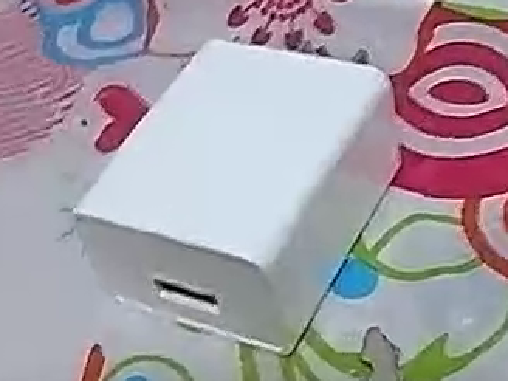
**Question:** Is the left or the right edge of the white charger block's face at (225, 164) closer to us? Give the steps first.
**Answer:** Normal (right, down, forward): x=-0.20, y=-0.68, z=-0.71
Result: The right edge.

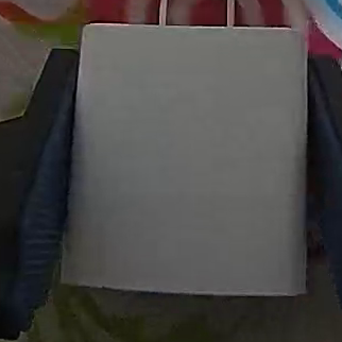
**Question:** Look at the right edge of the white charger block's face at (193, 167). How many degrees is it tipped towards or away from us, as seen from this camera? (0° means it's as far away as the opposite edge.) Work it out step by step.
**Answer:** Normal (right, down, forward): x=-0.09, y=-0.01, z=-1.00
Result: 3 deg towards us.

